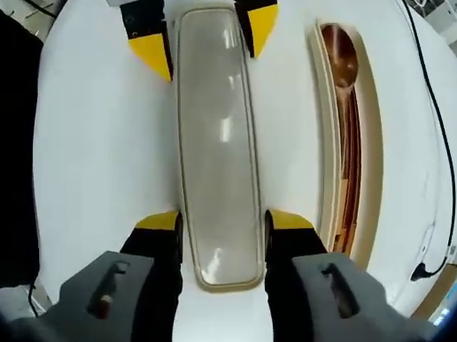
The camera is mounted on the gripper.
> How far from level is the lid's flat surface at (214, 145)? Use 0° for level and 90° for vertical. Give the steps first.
Normal (right, down, forward): x=0.07, y=0.11, z=-0.99
Up: x=0.05, y=0.07, z=-1.00
Result: 2°
